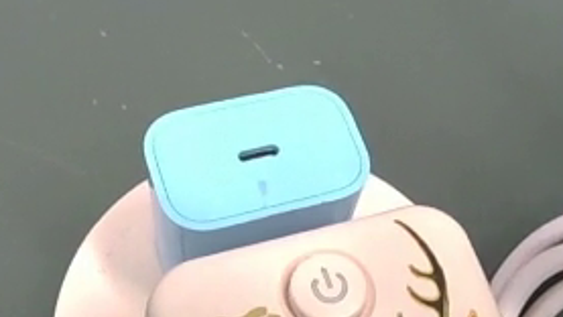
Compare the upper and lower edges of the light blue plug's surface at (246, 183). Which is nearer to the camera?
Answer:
Lower.
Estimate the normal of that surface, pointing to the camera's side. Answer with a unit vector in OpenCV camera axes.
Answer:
x=0.10, y=-0.51, z=-0.85
